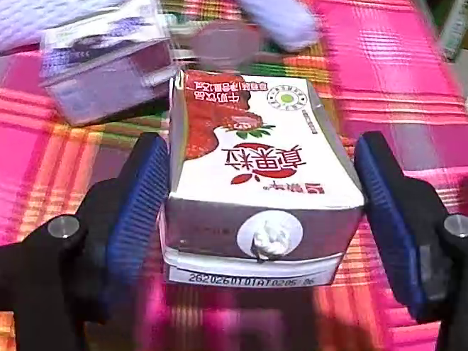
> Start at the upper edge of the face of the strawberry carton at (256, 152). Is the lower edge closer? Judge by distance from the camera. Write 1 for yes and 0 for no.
1
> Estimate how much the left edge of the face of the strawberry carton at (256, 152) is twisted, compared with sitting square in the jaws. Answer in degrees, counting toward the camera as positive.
5
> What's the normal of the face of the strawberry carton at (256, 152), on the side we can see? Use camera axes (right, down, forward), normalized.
x=0.07, y=-0.71, z=-0.70
